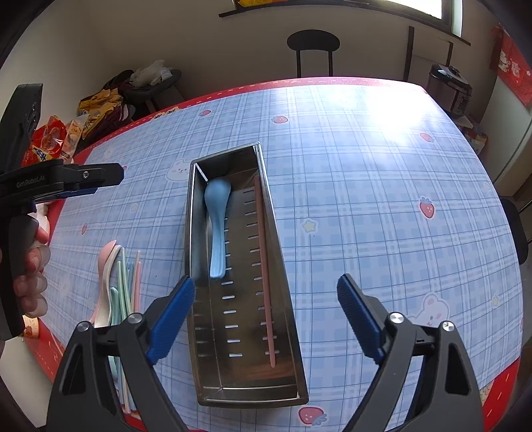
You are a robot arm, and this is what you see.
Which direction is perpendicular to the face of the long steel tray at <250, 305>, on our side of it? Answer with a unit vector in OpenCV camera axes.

[-0.19, -0.48, -0.86]

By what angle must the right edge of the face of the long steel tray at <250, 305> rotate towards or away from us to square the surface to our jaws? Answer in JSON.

{"turn": "away", "degrees": 12}

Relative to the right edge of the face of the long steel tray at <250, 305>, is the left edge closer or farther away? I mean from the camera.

Farther away.

